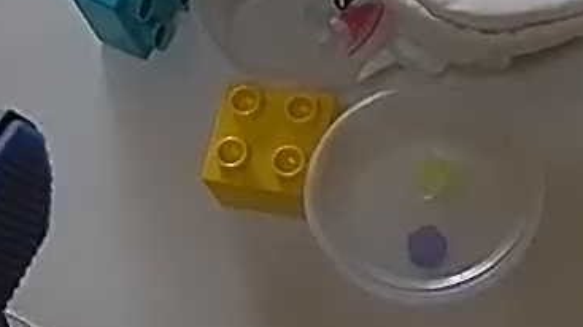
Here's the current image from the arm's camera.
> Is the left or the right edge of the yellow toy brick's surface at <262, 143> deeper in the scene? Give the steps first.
Normal (right, down, forward): [-0.24, -0.30, -0.92]
Result: left
